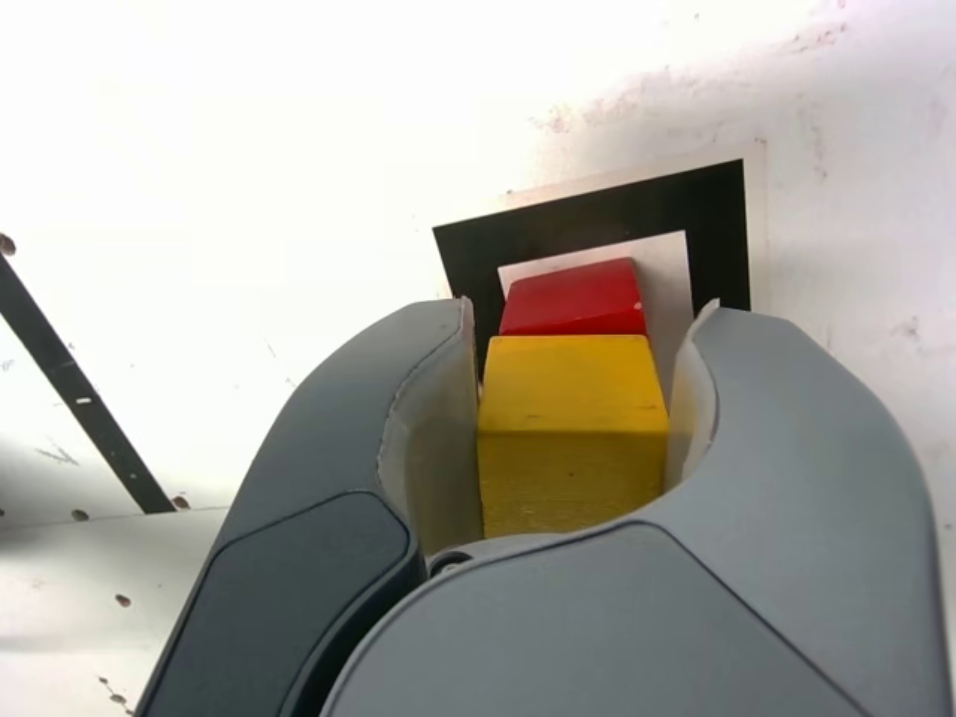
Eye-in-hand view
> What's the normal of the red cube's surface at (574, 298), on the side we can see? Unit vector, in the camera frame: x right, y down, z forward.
x=-0.23, y=-0.87, z=-0.44
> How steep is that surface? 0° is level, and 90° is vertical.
89 degrees
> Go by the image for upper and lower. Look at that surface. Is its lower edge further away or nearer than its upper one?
nearer
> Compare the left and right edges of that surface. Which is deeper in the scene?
the left edge
